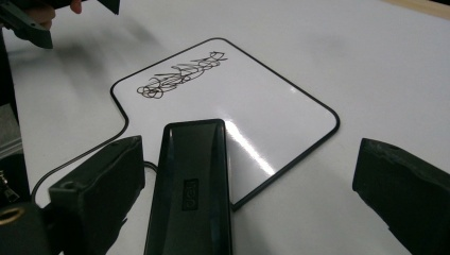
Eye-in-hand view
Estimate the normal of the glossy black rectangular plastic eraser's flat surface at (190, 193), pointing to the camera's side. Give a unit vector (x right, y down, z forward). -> [-0.10, -0.63, -0.77]
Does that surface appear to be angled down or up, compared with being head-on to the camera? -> Up
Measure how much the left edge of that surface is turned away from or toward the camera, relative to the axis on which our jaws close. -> Away by 6 degrees
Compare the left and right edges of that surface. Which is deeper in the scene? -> Left
